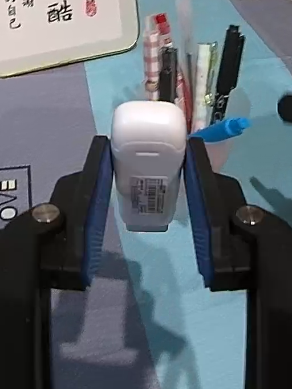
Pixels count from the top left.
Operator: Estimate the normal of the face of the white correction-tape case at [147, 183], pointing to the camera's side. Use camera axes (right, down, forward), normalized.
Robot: (-0.02, 0.80, -0.60)
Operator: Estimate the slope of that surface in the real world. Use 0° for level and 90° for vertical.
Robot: 85°
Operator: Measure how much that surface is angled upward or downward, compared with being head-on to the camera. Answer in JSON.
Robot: {"direction": "down", "degrees": 51}
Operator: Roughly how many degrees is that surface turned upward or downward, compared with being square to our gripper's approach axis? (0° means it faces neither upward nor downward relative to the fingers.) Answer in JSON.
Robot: {"direction": "down", "degrees": 15}
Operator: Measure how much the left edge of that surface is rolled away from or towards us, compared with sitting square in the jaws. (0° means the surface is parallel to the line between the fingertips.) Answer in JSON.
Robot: {"direction": "away", "degrees": 1}
